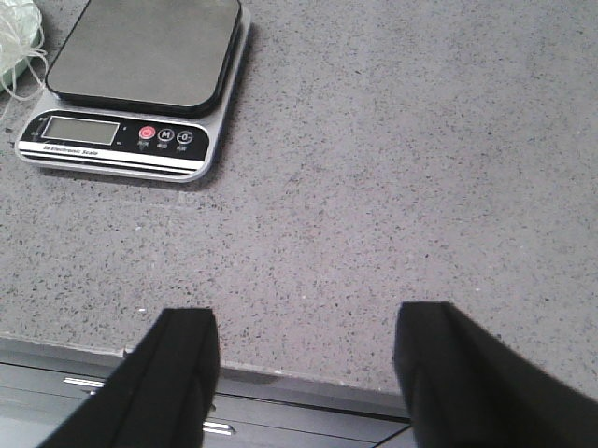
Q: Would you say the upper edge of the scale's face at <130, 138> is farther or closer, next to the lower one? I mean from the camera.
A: farther
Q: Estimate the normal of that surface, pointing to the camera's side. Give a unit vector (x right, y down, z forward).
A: [0.00, -0.39, -0.92]
